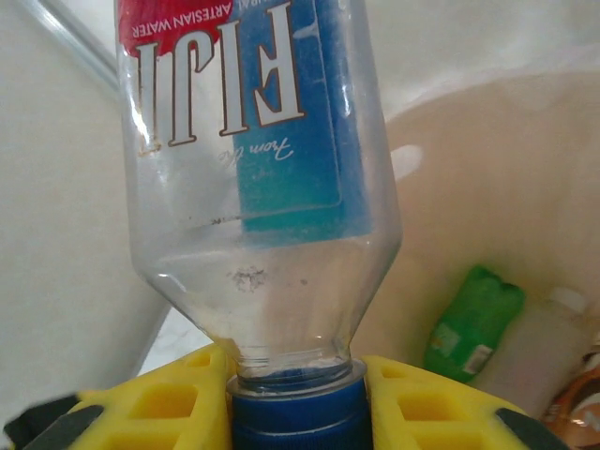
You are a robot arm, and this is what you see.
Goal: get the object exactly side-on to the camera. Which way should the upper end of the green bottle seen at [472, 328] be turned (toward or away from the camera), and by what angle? Turn it 6 degrees toward the camera.
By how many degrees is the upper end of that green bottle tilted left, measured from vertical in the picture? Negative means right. -31
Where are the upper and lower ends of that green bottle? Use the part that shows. [503, 277] and [441, 379]
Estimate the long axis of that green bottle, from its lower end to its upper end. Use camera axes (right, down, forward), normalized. [0.55, -0.83, 0.09]
